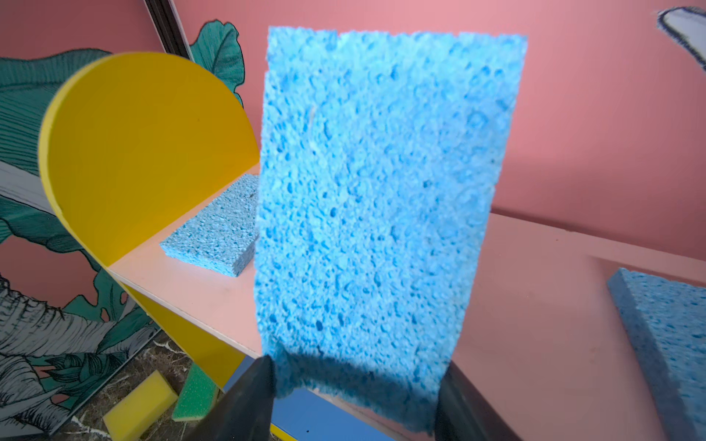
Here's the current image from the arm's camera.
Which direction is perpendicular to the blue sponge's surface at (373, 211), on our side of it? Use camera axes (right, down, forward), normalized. [-0.23, 0.17, -0.96]
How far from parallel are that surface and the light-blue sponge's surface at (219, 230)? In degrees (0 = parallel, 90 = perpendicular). 61 deg
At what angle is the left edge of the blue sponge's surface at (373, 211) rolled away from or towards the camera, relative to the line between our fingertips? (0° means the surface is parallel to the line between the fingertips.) away from the camera by 14 deg
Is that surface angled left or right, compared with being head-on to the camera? left
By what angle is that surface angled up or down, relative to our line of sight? down by 8 deg
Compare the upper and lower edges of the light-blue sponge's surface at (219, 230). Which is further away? the upper edge
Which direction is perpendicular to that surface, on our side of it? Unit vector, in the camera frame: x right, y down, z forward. [-0.04, -0.77, -0.64]
